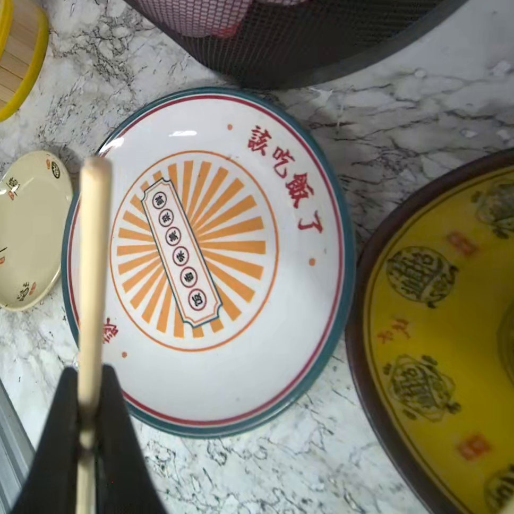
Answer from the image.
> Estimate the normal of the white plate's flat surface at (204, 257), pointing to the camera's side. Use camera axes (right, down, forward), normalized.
x=-0.36, y=-0.12, z=-0.93
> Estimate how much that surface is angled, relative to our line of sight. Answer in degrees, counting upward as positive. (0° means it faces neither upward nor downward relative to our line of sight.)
8
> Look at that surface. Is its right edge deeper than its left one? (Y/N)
N
